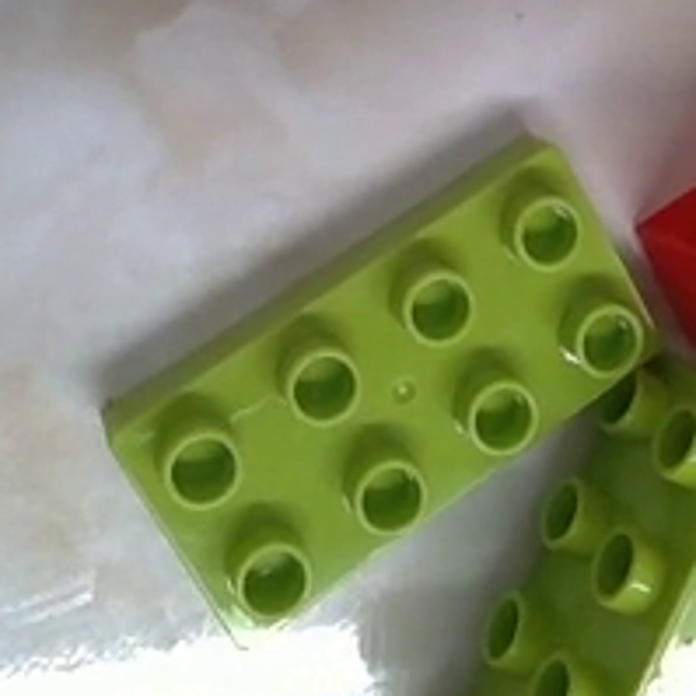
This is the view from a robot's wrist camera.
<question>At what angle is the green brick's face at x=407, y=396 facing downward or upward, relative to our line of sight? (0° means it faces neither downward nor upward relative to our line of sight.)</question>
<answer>14 degrees down</answer>
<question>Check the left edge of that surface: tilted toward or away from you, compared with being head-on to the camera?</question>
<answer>toward</answer>
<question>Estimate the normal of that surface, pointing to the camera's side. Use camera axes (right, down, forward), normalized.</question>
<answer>x=0.21, y=0.20, z=-0.96</answer>
